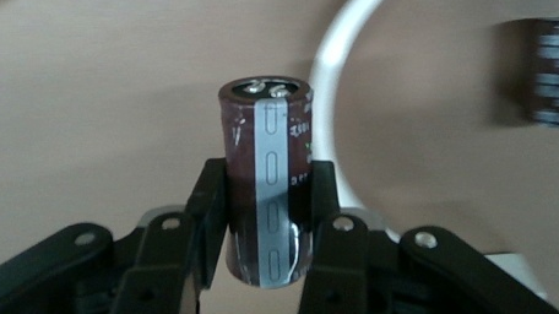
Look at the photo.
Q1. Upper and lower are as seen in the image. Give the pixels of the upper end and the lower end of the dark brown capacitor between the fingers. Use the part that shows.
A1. 265,76 and 273,288

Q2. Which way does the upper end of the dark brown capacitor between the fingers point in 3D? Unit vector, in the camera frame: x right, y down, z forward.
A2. (-0.04, -0.92, -0.39)

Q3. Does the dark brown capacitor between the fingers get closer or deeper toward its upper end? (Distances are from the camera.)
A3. closer

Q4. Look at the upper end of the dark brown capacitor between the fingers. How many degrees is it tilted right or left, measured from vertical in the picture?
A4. 2 deg left

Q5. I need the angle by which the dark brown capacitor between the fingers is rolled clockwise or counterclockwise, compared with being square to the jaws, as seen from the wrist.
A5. 0 deg

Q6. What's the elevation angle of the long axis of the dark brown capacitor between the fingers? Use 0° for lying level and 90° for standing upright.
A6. 4 deg

